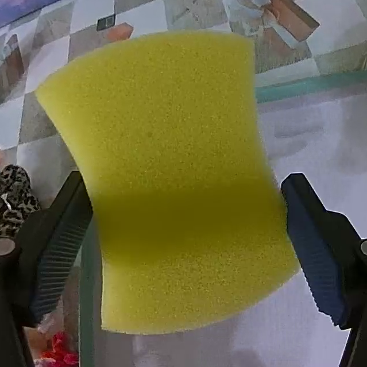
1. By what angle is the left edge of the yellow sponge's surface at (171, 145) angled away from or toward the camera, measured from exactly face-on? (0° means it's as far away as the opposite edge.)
5° toward the camera
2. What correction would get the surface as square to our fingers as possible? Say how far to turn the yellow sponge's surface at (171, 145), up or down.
turn it 30° down
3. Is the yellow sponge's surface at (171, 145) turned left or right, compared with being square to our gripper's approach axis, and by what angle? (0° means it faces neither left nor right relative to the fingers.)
8° right
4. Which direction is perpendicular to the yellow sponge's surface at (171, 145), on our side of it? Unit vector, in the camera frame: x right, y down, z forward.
x=0.13, y=0.02, z=-0.99
